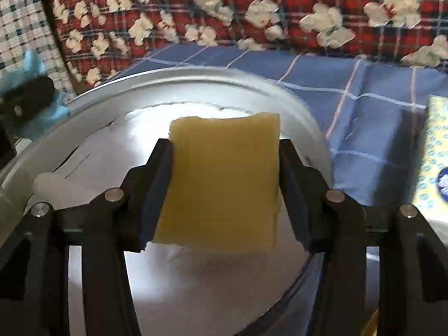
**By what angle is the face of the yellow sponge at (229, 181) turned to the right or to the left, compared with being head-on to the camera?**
12 deg left

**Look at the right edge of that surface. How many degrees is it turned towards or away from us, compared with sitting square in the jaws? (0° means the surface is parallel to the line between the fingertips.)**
14 deg towards

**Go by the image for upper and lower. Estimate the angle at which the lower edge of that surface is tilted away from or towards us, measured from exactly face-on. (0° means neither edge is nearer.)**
8 deg towards

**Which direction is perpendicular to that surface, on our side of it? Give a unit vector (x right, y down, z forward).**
x=-0.23, y=-0.18, z=-0.96

